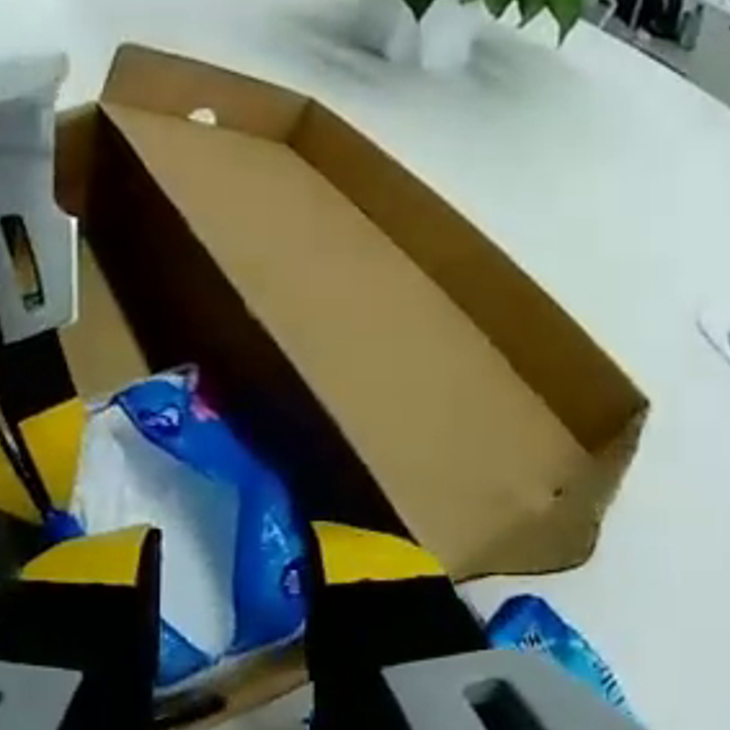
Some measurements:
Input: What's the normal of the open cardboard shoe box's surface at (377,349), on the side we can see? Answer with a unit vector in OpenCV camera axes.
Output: x=0.53, y=-0.70, z=-0.47
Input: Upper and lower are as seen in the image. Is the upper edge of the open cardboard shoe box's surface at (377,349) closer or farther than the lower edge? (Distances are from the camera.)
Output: Farther.
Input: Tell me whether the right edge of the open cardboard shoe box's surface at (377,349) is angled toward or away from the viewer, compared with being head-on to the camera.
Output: Away.
